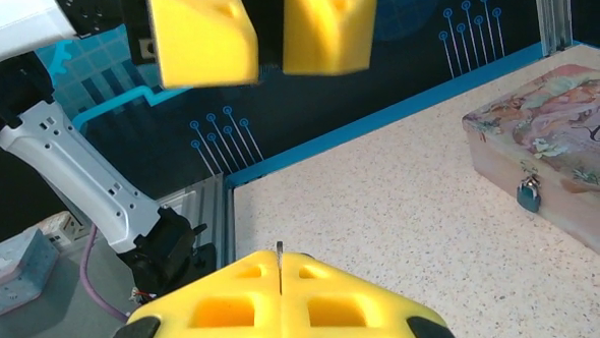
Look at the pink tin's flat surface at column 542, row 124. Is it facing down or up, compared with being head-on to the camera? Up.
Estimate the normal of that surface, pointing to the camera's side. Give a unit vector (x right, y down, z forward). [-0.35, -0.76, -0.55]
